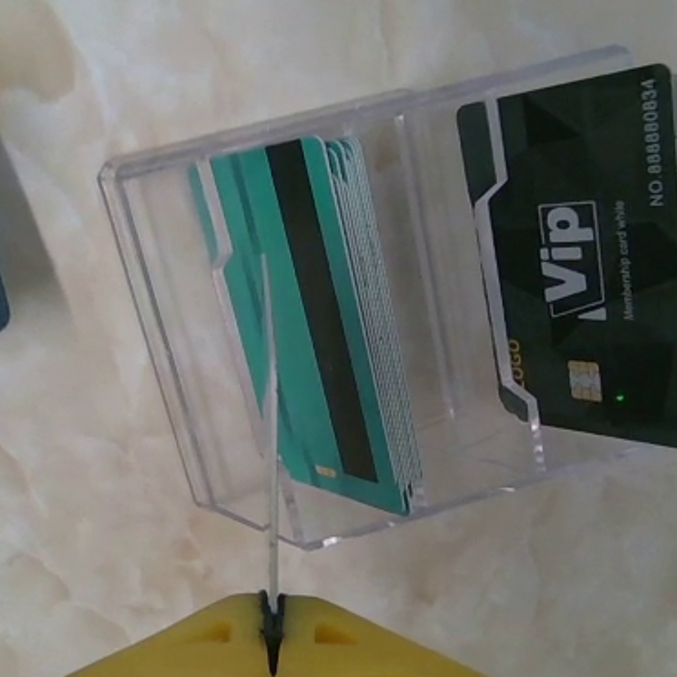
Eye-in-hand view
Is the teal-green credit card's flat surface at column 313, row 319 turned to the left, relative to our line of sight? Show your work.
Normal (right, down, forward): (-0.64, 0.37, -0.67)
Result: yes
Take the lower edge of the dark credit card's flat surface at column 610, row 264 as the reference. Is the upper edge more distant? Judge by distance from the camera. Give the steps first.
Normal (right, down, forward): (-0.66, 0.37, -0.65)
Result: no
